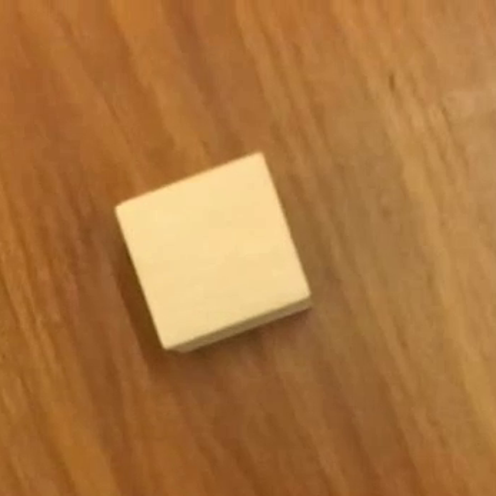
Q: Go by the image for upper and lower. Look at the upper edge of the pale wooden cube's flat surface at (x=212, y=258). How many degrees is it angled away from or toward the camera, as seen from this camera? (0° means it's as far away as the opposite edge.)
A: away by 8°
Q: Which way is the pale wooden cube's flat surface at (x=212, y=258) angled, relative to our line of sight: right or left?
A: left
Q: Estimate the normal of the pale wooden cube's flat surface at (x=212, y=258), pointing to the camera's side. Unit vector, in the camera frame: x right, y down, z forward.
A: [-0.13, -0.14, -0.98]
